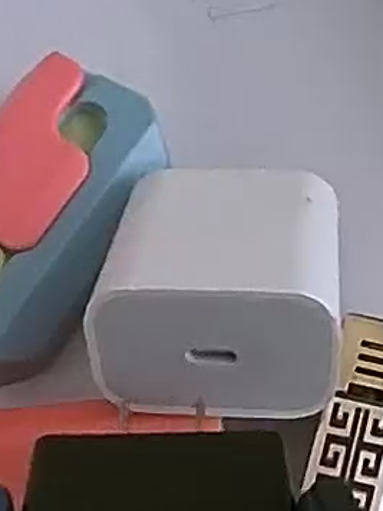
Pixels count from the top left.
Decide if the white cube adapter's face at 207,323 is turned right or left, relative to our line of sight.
left
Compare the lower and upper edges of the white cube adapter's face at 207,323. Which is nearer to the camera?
upper
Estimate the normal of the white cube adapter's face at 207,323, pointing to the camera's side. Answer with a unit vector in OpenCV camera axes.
[-0.14, 0.52, -0.84]
